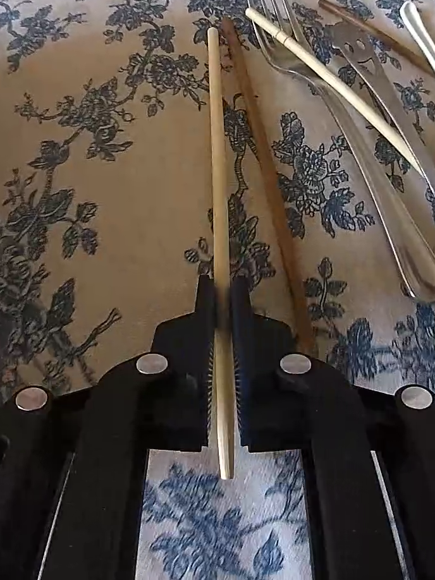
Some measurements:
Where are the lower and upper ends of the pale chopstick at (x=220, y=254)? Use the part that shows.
(x=227, y=479) and (x=215, y=27)

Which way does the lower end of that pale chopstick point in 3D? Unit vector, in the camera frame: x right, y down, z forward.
x=0.02, y=0.98, z=-0.22

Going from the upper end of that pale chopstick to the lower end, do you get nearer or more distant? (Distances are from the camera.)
nearer

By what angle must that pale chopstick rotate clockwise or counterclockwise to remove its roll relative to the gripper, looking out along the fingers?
turn it 2 degrees CW

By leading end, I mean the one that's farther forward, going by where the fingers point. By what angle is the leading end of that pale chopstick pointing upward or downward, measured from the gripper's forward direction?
47 degrees up

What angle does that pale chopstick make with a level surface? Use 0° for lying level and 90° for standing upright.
1 degree

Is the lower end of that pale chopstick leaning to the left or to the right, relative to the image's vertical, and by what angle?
2 degrees right

